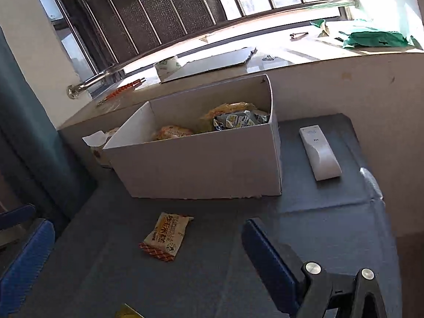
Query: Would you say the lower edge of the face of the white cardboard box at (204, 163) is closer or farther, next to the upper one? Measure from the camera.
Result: farther
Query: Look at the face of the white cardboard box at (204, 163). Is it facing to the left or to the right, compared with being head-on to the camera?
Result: left
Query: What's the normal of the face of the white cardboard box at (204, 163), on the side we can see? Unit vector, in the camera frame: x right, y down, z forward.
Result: (-0.22, 0.61, -0.76)
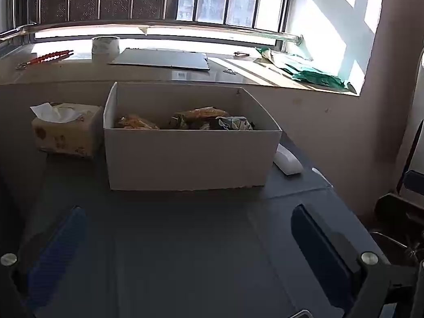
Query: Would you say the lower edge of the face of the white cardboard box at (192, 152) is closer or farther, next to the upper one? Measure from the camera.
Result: farther
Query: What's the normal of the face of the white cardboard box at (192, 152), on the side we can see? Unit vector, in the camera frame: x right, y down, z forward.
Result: (0.22, 0.60, -0.77)
